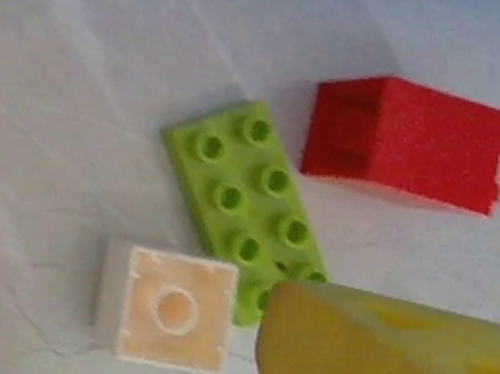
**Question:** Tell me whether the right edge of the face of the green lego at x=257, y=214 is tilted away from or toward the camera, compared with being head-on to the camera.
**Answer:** away

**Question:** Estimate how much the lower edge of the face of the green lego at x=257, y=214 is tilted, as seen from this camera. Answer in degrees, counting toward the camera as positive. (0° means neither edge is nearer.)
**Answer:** -5

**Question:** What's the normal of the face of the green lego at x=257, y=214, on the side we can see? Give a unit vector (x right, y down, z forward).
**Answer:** x=0.48, y=0.04, z=-0.87

